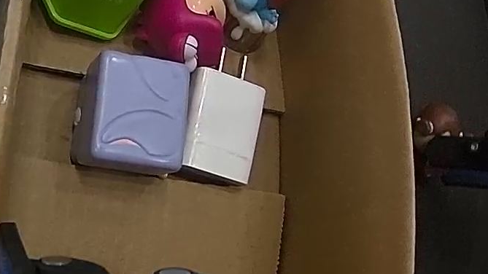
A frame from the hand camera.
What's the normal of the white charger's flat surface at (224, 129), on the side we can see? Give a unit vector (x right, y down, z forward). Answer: (0.49, -0.14, -0.86)
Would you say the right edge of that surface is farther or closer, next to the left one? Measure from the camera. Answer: Farther
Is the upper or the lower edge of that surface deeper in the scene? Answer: Upper
